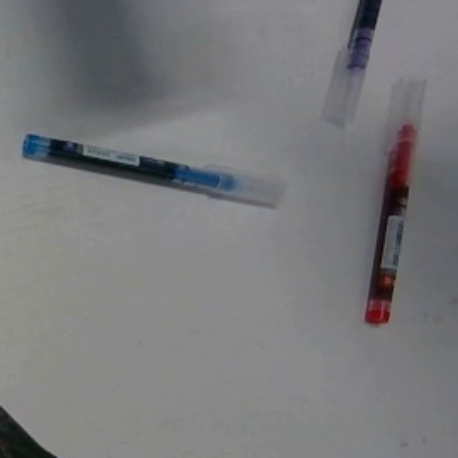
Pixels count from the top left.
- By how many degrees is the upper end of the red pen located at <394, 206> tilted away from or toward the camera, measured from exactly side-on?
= 28° away
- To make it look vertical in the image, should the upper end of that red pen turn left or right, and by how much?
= Turn it 8° left
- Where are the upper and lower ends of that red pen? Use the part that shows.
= <412, 79> and <378, 325>
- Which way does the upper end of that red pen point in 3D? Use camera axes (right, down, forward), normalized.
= (0.13, -0.89, 0.43)
